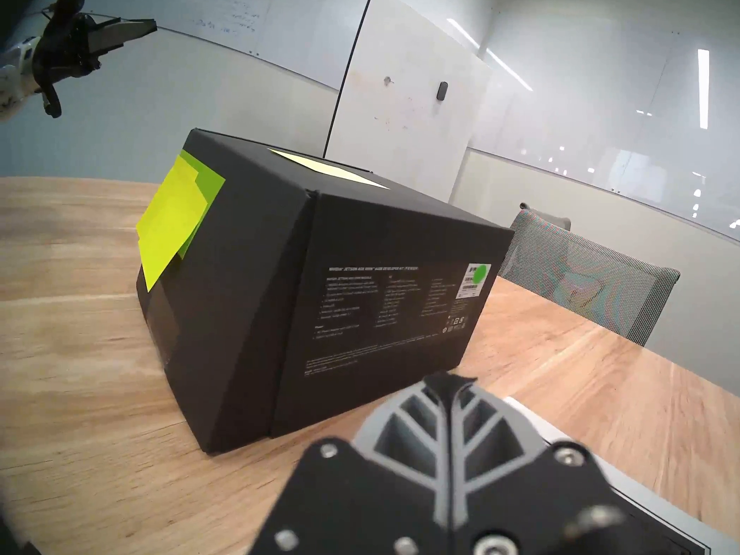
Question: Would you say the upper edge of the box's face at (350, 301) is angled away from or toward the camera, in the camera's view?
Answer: Toward the camera

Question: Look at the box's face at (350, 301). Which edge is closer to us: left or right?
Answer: The left edge

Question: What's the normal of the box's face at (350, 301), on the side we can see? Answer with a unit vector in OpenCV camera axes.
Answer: [0.60, 0.43, -0.68]

